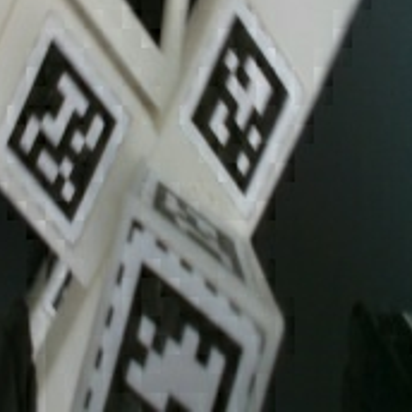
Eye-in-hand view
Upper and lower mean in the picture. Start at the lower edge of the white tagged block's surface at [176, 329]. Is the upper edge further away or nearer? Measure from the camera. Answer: Nearer
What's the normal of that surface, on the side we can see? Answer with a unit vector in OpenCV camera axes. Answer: x=0.15, y=0.22, z=-0.96
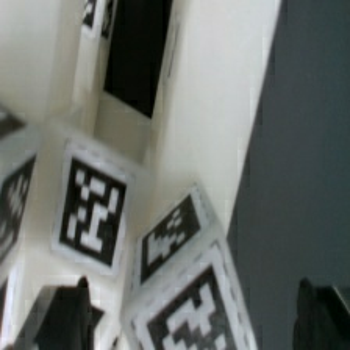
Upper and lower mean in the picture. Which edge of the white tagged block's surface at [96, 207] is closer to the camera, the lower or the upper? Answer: Upper
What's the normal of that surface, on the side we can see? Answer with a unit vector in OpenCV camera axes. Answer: x=0.05, y=0.25, z=-0.97
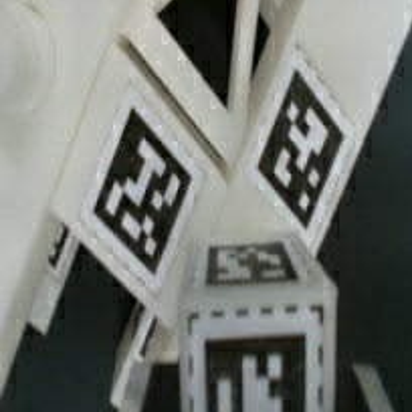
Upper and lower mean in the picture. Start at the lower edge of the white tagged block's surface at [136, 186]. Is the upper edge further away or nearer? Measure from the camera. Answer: Nearer
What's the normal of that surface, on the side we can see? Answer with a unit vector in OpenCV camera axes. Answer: x=0.11, y=0.19, z=-0.98
